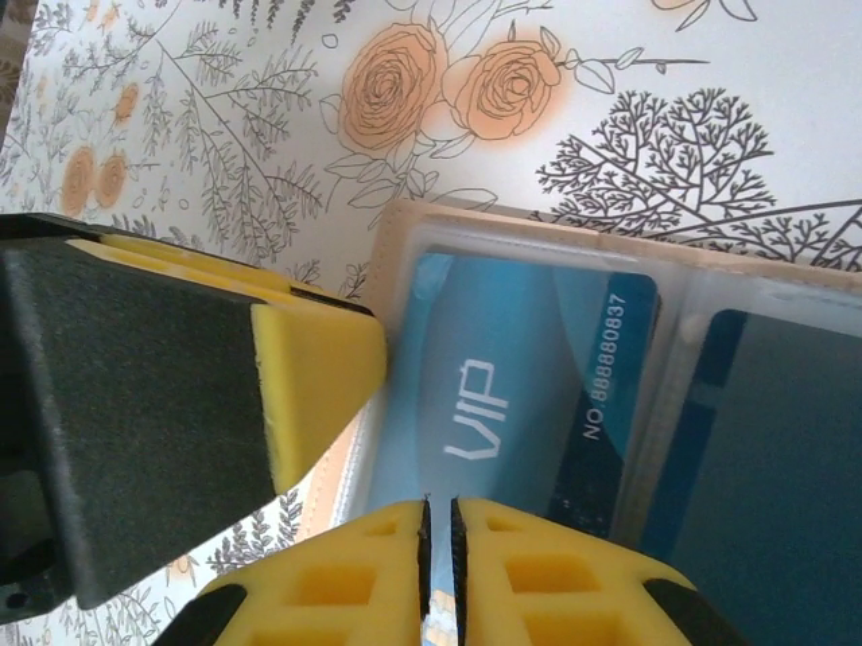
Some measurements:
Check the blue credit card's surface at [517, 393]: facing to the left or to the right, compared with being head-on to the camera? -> To the left.
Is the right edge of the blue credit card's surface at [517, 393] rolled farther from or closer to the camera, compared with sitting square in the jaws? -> Closer to the camera.
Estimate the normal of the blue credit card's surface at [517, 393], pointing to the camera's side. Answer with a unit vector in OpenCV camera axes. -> (-0.55, -0.12, -0.83)
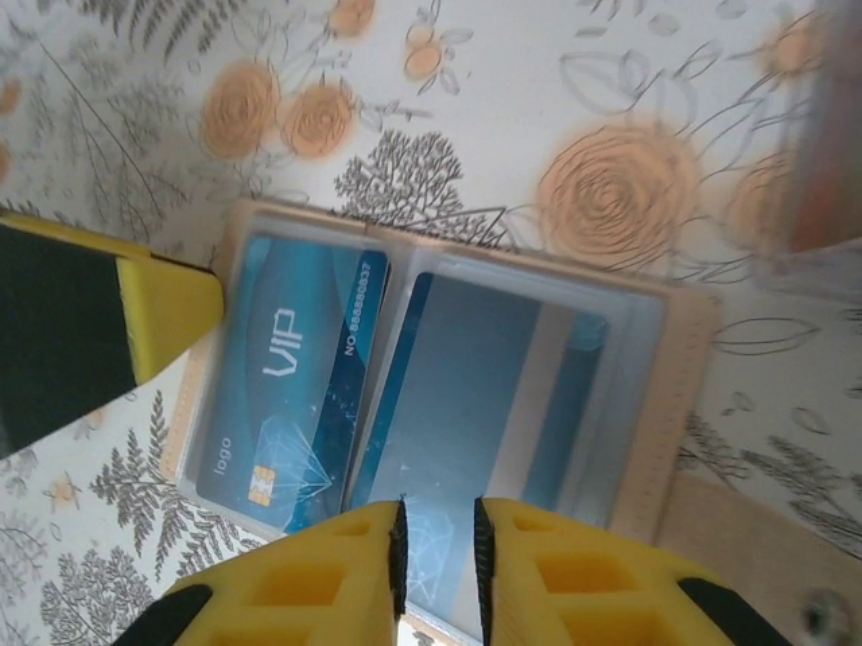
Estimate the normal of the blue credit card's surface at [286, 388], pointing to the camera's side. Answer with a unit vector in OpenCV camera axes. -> (-0.39, -0.12, -0.91)
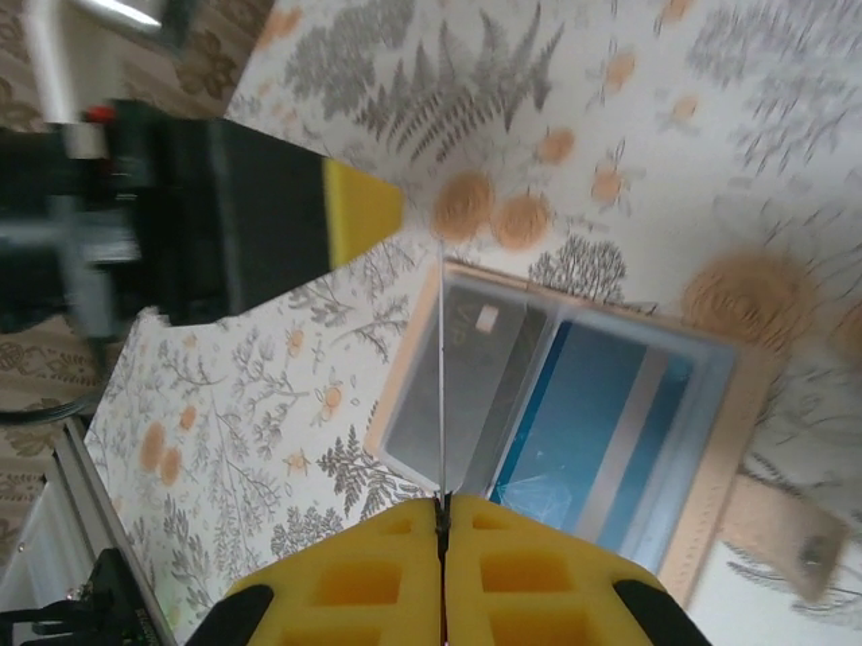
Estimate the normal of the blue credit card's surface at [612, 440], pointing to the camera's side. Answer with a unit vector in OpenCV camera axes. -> (-0.59, -0.22, -0.78)
